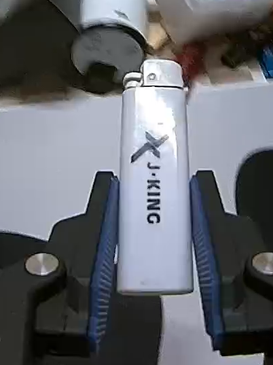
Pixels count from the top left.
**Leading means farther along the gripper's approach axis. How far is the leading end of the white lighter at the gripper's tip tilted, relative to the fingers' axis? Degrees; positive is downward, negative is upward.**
-38

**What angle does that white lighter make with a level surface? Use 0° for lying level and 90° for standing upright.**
8°

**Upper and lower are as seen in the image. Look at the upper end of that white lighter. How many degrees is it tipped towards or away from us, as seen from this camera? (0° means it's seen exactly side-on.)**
away from us by 25°

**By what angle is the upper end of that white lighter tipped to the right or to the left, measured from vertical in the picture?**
0°

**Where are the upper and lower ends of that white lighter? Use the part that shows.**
(153, 59) and (153, 294)

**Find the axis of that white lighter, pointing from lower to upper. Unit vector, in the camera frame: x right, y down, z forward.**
(0.02, -0.93, 0.38)

